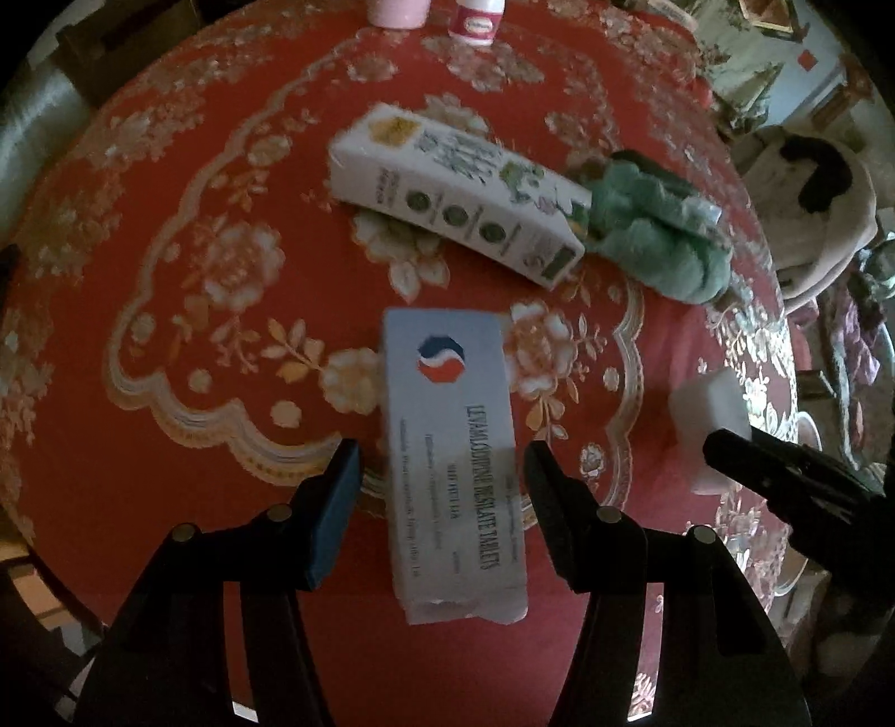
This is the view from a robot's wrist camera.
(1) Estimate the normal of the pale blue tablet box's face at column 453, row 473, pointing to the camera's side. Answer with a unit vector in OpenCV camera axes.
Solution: [0.17, -0.31, -0.94]
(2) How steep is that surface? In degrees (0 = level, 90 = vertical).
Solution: 3 deg
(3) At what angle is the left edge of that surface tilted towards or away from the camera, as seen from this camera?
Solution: towards by 11 deg
